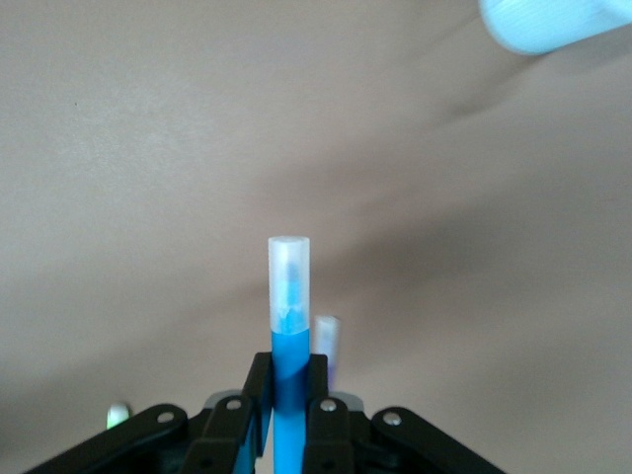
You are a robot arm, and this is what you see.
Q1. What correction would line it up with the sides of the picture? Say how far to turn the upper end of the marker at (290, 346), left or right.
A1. 0 deg.

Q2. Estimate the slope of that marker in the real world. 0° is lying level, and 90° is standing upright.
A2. 7 deg.

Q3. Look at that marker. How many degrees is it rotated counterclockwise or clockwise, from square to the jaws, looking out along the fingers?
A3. Clockwise by 1 deg.

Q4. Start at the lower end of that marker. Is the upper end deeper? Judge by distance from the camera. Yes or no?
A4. No.

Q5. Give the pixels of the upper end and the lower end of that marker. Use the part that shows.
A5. (290, 236) and (290, 473)

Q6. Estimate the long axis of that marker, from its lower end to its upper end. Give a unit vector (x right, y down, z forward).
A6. (0.01, -0.99, -0.12)

